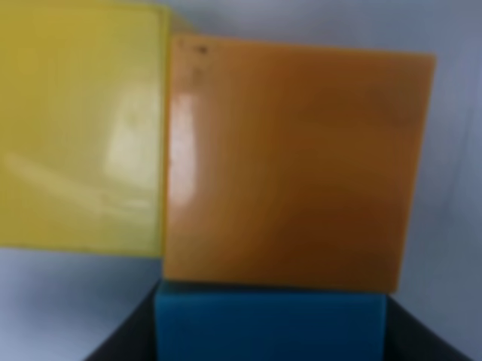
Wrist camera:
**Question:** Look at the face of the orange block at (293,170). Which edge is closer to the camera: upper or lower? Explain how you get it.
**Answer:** Normal (right, down, forward): [-0.01, 0.26, -0.97]
Result: upper

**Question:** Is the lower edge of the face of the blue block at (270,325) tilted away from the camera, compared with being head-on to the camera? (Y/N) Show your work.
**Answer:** Normal (right, down, forward): [0.00, 0.25, -0.97]
Result: Y

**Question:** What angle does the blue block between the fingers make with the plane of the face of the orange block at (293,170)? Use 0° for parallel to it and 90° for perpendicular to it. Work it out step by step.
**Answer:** Ends: right (388,325); left (154,326)
Axis, left to right (right, down, forward): [1.00, -0.01, -0.01]
Other normal: [-0.01, 0.26, -0.97]
Result: 0°

